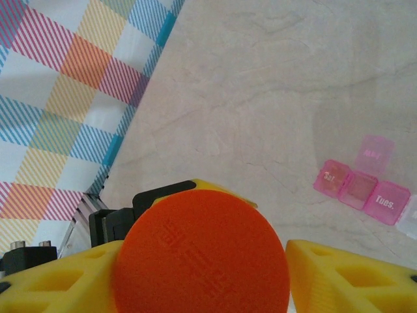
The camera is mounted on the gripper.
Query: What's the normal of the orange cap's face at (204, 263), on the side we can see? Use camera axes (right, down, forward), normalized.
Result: (0.05, -0.24, -0.97)
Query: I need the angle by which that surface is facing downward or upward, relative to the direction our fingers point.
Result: 40 degrees upward
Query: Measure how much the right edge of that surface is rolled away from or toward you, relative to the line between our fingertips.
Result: 3 degrees away from me
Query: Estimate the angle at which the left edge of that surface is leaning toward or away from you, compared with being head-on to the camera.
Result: 2 degrees toward me
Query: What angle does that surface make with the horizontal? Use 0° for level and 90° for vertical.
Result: 40 degrees
